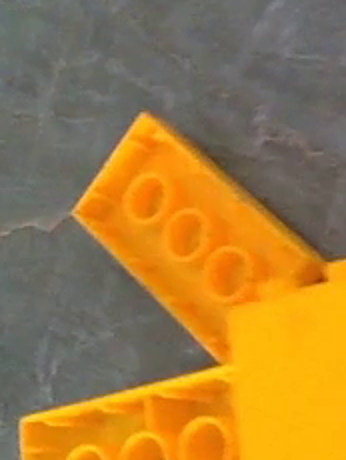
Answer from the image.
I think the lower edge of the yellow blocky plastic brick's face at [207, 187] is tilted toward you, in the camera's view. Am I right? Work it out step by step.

Normal (right, down, forward): (-0.69, -0.15, -0.70)
Result: yep

